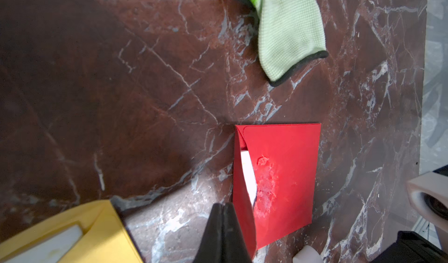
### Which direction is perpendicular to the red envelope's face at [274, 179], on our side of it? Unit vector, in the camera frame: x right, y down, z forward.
(0.47, 0.14, -0.87)

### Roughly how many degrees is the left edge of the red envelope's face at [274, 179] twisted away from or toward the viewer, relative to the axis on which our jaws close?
28° toward

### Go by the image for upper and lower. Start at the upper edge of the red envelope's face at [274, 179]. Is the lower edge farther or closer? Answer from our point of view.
farther

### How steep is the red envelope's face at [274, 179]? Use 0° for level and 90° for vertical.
1°

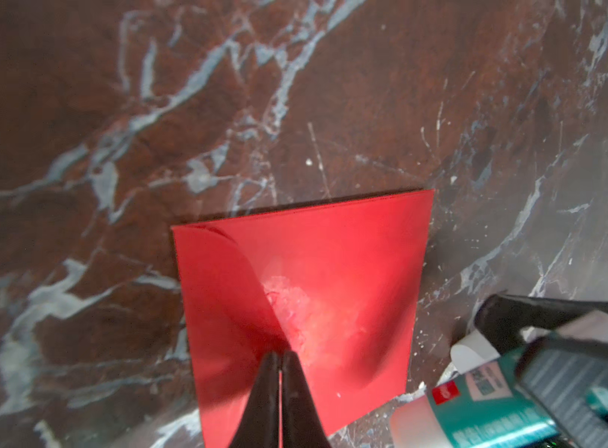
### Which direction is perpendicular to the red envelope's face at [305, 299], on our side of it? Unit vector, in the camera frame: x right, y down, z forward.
(0.50, 0.25, -0.83)

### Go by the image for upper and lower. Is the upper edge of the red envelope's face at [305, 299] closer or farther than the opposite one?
closer

